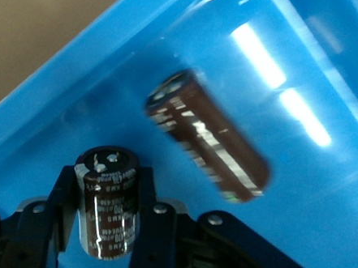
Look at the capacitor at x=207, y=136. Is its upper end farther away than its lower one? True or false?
False

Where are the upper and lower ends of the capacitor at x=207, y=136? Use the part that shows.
x=162, y=83 and x=259, y=196

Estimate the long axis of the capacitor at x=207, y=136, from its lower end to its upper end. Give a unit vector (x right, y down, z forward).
(-0.60, -0.69, -0.40)

